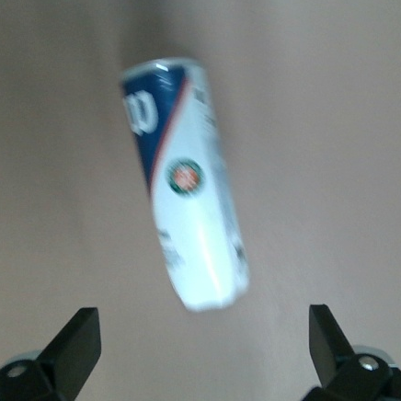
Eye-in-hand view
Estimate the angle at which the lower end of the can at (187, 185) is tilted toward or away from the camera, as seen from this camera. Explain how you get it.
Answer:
Ends: lower (219, 308); upper (155, 60)
Axis, upper to lower (right, down, forward): (0.25, 0.96, 0.16)
Result: away by 7°
